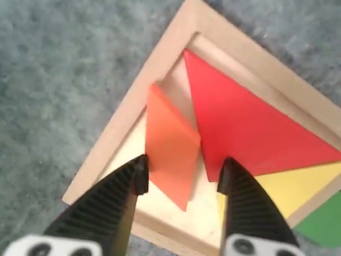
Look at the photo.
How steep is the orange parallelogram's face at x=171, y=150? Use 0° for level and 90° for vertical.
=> 23°
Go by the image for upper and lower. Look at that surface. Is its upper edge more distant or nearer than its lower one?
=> Nearer
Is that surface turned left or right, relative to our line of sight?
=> Left
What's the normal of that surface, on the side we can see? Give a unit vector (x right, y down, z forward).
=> x=-0.35, y=0.57, z=-0.74
